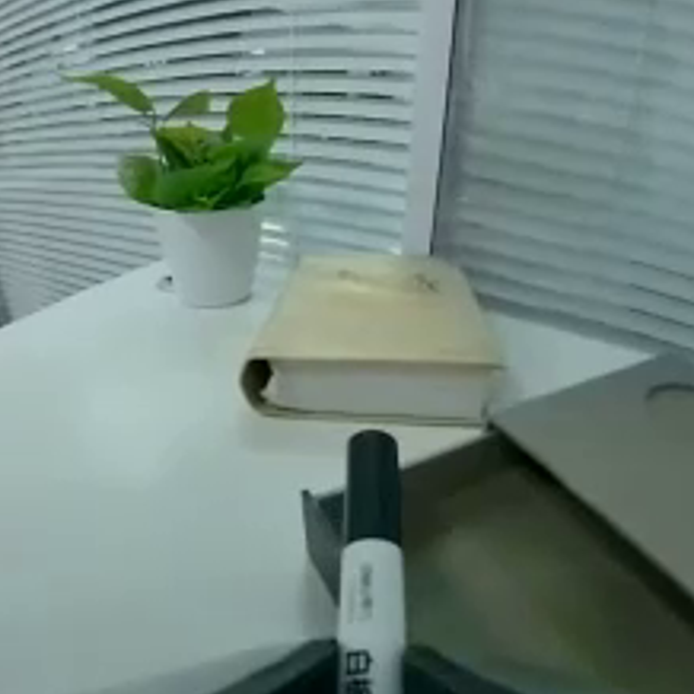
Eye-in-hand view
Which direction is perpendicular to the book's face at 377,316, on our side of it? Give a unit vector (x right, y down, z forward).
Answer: x=0.00, y=-0.89, z=-0.46
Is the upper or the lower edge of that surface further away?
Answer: Upper.
